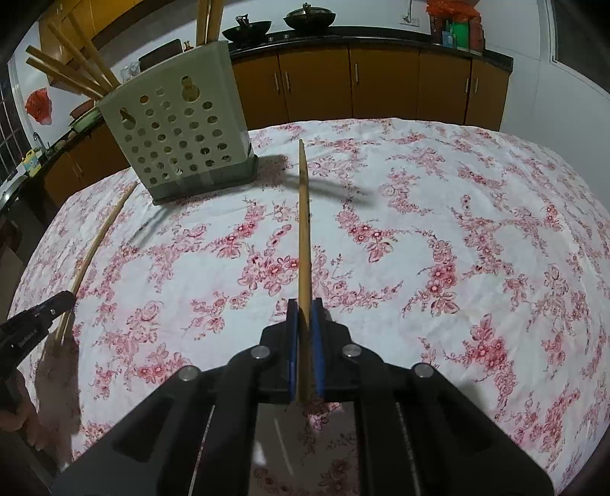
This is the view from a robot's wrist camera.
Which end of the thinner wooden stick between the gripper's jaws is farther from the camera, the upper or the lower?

The upper end

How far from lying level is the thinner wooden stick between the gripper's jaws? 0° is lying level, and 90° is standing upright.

1 degree

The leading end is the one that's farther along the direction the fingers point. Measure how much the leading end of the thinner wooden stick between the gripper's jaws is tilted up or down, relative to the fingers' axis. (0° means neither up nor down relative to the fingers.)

35 degrees up

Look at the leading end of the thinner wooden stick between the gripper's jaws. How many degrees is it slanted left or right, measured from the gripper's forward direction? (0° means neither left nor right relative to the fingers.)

0 degrees

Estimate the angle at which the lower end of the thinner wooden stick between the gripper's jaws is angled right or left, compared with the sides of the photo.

0 degrees

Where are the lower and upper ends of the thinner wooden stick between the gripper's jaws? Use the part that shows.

305,403 and 303,140

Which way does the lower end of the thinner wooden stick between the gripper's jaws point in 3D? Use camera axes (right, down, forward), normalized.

[0.01, 0.76, -0.65]

